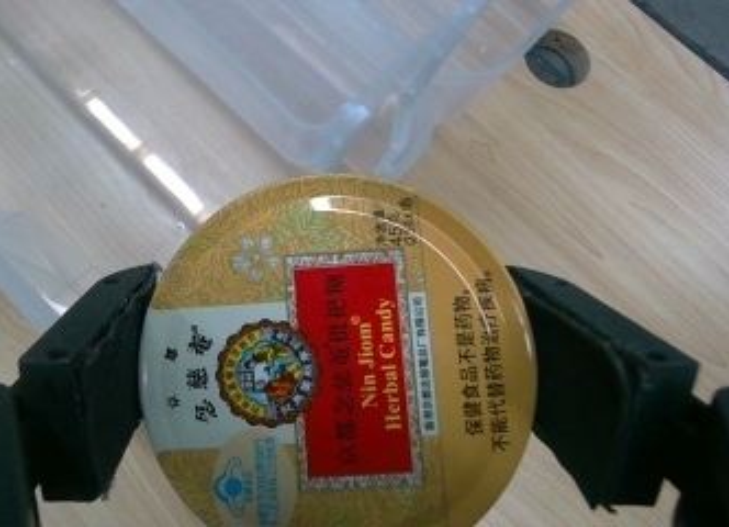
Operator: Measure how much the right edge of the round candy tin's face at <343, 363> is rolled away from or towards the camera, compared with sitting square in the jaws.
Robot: Towards the camera by 2°
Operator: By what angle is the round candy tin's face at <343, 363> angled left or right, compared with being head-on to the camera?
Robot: Right by 5°
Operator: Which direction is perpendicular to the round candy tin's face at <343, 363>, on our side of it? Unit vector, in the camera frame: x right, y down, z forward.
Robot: (0.13, -0.12, -0.98)
